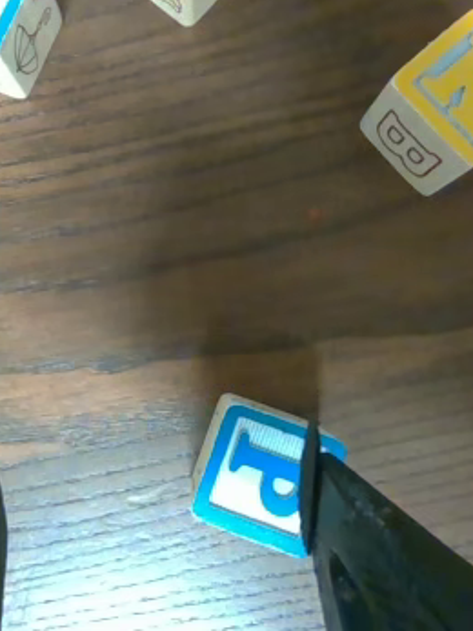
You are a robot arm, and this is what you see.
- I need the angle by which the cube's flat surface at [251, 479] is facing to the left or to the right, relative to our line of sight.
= Right by 5°.
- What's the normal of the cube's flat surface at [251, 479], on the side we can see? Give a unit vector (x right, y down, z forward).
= [0.07, -0.05, -1.00]
